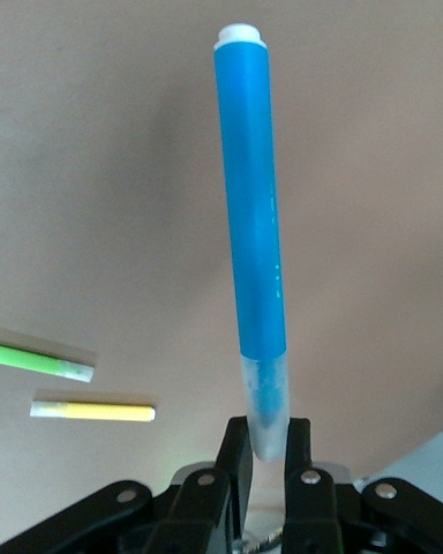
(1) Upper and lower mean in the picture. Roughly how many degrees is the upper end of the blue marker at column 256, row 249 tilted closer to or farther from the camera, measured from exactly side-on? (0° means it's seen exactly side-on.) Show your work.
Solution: Ends: upper column 237, row 24; lower column 274, row 459
Axis, lower to upper (right, down, forward): x=-0.11, y=-0.95, z=-0.29
Result: closer by 17°
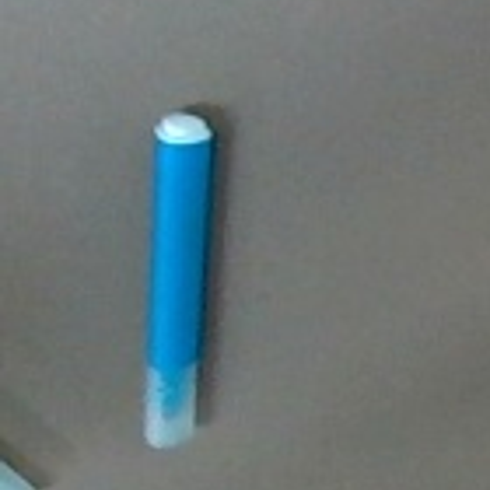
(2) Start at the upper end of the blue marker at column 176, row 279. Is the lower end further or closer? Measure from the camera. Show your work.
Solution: Ends: lower column 170, row 446; upper column 183, row 113
Axis, upper to lower (right, down, forward): x=-0.05, y=0.83, z=0.56
Result: further
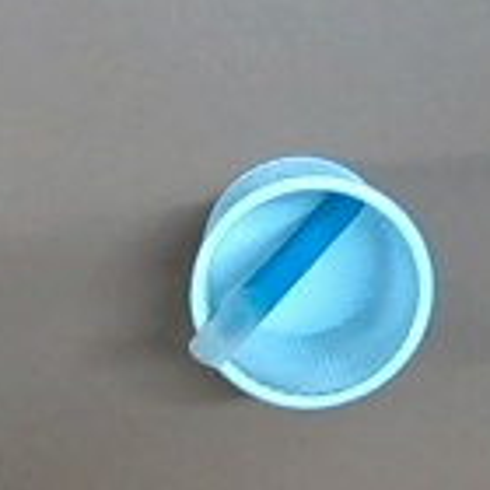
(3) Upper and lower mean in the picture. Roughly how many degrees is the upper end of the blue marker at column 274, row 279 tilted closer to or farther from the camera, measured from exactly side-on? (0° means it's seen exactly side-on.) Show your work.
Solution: Ends: upper column 352, row 196; lower column 199, row 359
Axis, lower to upper (right, down, forward): x=0.46, y=-0.47, z=0.75
Result: farther by 49°
